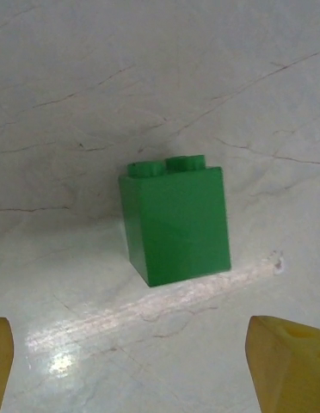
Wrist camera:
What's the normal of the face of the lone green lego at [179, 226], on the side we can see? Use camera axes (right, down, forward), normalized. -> x=0.27, y=0.13, z=-0.95
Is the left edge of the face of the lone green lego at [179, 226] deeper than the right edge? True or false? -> false
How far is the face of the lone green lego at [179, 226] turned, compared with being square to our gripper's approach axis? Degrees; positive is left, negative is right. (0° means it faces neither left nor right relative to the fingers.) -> -11
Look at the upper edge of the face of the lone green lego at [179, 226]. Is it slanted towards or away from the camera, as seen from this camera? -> towards
